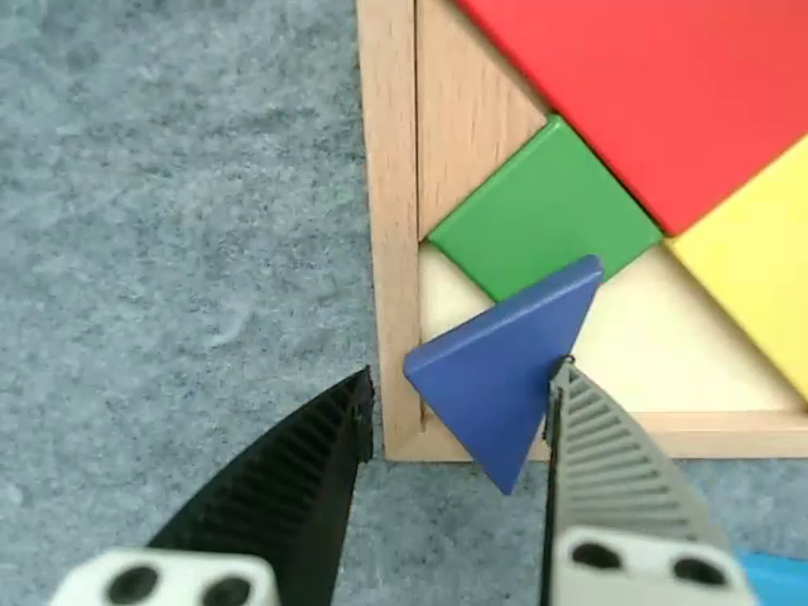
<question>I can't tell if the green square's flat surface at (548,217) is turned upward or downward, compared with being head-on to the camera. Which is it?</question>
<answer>down</answer>
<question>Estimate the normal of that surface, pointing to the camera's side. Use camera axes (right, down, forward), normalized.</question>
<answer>[-0.05, 0.43, -0.90]</answer>
